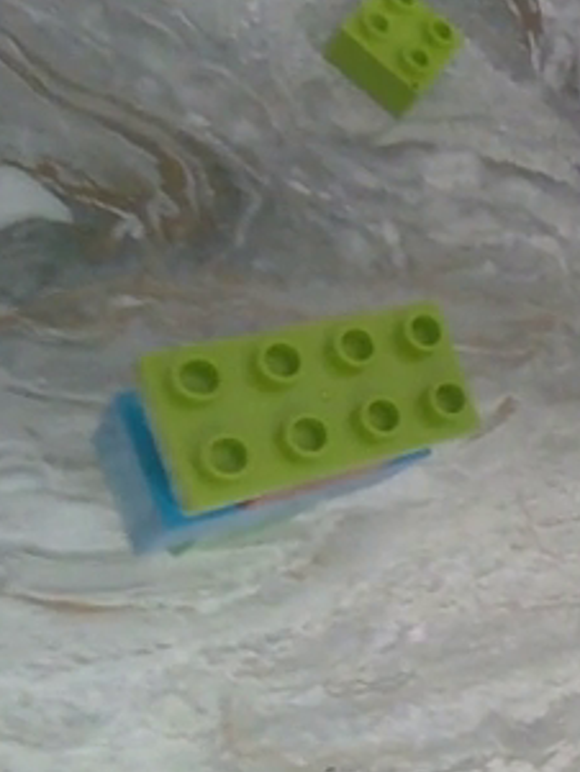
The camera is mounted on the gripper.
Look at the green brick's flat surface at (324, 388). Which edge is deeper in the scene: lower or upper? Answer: Upper
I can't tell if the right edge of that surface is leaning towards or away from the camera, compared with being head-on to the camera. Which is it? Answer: Away
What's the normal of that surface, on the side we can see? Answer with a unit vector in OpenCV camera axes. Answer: x=0.25, y=-0.27, z=-0.93
